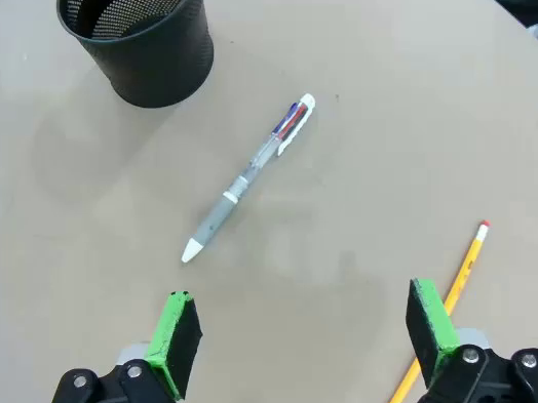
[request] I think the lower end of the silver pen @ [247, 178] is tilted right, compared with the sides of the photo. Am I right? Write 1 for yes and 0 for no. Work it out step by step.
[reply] Ends: lower [182, 261]; upper [313, 97]
Result: 0
